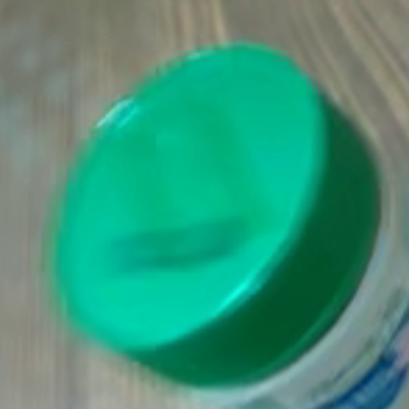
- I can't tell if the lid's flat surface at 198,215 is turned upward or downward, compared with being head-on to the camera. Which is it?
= Up
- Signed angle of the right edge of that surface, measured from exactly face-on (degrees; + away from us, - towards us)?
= -38
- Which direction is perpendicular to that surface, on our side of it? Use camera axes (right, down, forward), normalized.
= [-0.56, -0.41, -0.72]
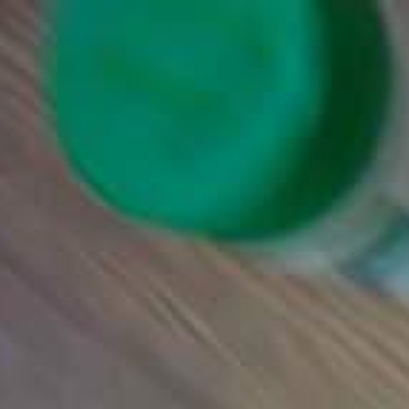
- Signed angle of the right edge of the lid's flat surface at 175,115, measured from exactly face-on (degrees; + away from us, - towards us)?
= -46
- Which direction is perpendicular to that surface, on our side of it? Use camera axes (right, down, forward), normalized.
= [-0.69, -0.20, -0.69]
